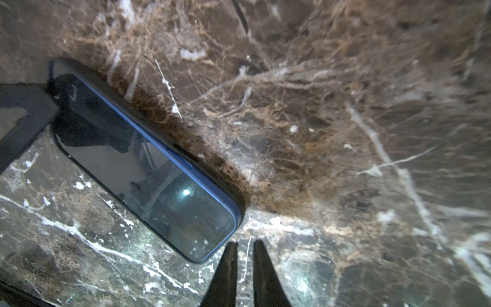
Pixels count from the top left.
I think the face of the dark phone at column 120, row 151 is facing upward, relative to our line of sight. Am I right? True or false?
false

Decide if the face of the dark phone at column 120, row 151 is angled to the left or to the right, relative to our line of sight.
left

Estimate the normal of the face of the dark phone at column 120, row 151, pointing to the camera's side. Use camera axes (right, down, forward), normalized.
x=-0.27, y=0.39, z=-0.88

